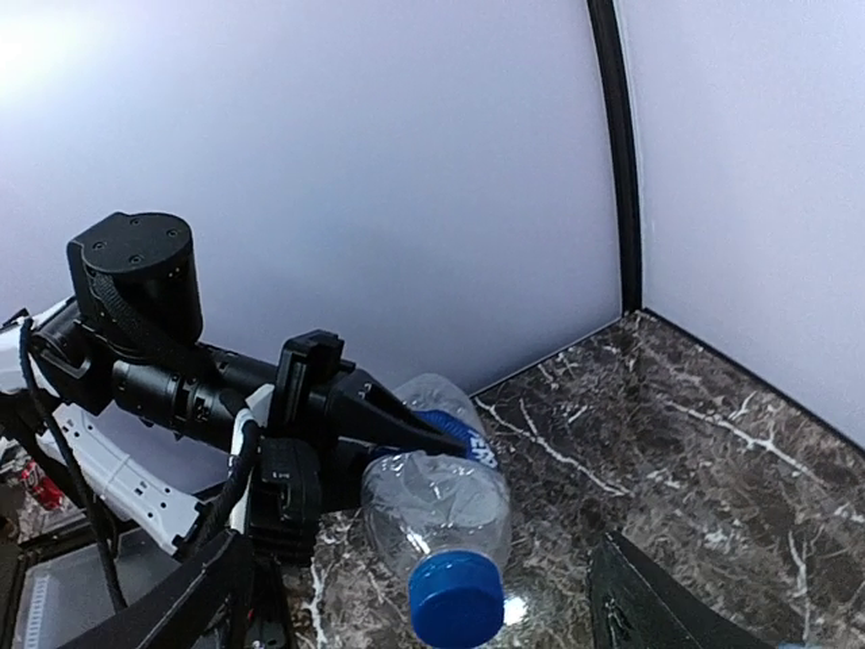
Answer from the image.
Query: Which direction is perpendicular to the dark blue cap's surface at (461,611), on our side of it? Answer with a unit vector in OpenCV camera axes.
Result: (0.02, 0.01, -1.00)
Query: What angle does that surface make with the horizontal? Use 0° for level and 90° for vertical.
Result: 59 degrees
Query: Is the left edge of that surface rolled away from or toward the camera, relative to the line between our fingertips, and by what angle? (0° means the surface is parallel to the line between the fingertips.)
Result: 0 degrees
